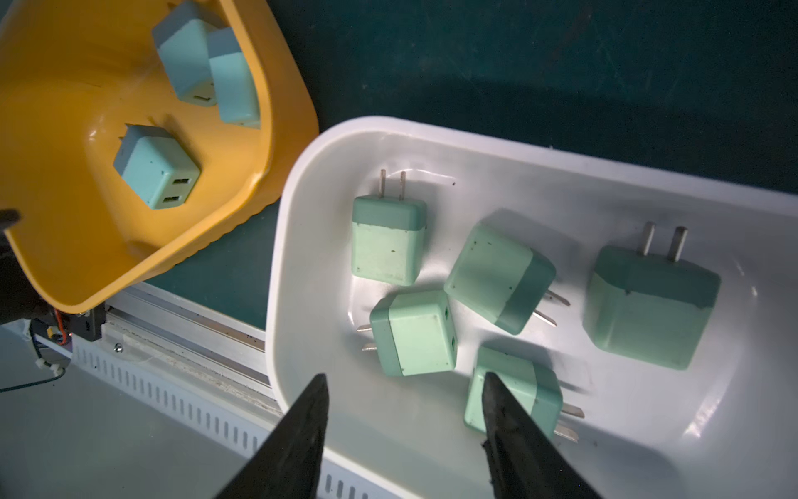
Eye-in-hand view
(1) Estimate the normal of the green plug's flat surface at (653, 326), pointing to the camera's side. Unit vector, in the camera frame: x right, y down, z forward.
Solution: [-0.26, 0.21, -0.94]
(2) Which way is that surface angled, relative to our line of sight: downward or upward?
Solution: down
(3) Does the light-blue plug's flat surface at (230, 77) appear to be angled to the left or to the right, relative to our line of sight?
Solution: left
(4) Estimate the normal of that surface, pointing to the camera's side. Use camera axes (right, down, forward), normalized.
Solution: [-0.20, 0.24, -0.95]
